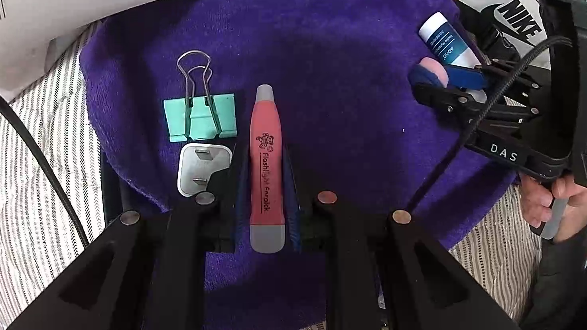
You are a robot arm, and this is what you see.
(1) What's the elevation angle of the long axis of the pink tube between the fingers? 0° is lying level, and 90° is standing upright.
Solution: 2 deg.
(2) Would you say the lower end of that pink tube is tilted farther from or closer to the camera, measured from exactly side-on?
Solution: Closer.
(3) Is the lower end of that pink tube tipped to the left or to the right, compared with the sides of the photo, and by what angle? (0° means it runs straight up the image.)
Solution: 2 deg right.
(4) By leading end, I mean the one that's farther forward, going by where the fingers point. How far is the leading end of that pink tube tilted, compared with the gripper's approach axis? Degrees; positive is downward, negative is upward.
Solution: -45
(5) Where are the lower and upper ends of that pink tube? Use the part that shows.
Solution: (270, 253) and (264, 85)
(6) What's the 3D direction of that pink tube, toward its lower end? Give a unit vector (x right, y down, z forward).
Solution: (0.07, 0.98, -0.20)
